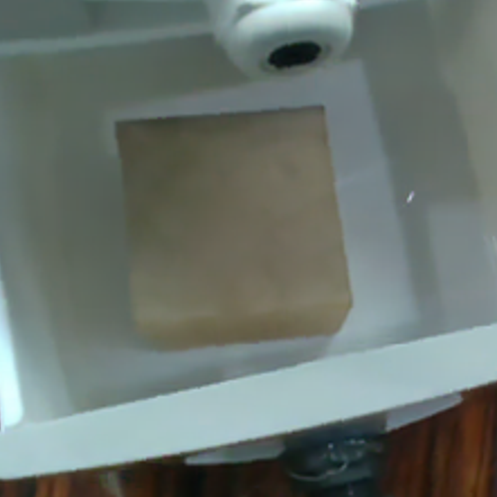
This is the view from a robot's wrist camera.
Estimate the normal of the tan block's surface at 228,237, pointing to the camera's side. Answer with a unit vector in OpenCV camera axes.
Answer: [0.02, -0.15, -0.99]
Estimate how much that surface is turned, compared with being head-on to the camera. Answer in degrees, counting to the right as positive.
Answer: 0
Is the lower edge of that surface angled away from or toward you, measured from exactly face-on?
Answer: toward
